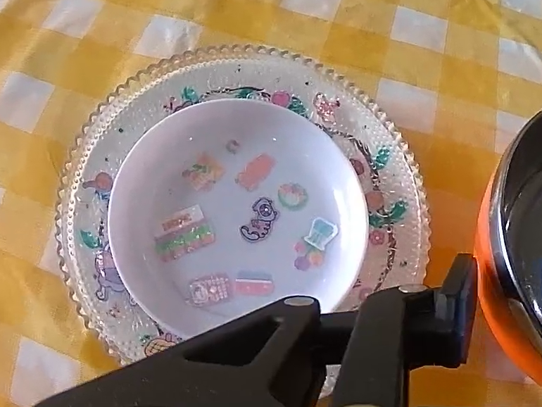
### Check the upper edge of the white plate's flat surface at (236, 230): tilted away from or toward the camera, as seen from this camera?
away

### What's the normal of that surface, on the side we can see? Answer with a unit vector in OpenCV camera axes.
[0.02, -0.40, -0.91]

